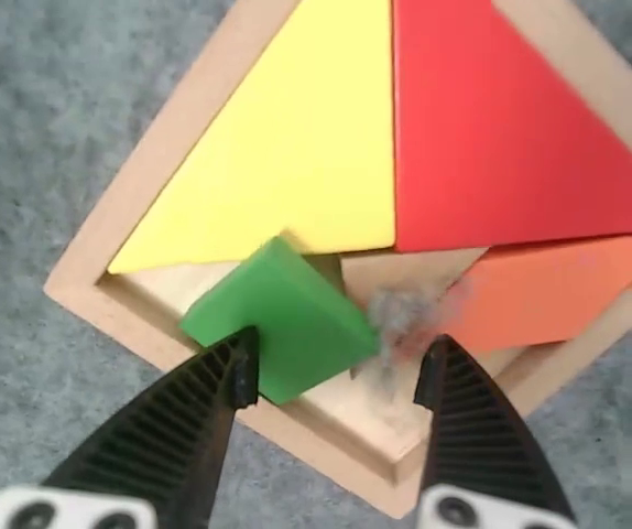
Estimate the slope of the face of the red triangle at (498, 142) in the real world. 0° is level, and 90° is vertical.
1 deg
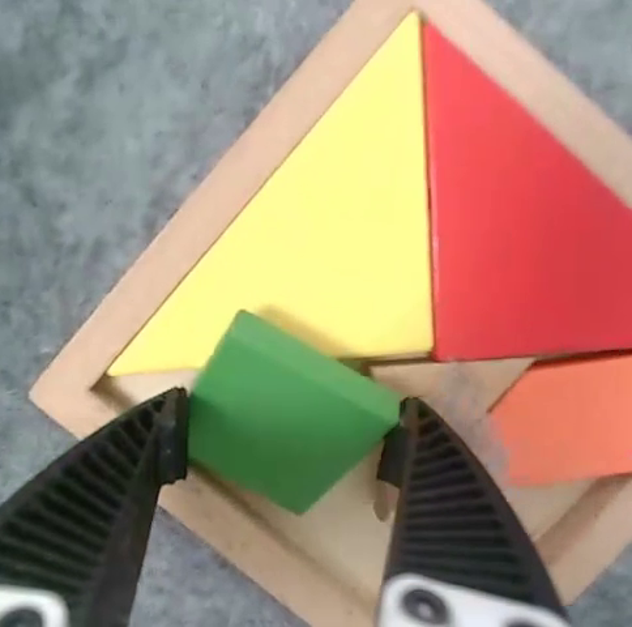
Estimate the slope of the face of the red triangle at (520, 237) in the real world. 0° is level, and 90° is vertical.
1 deg
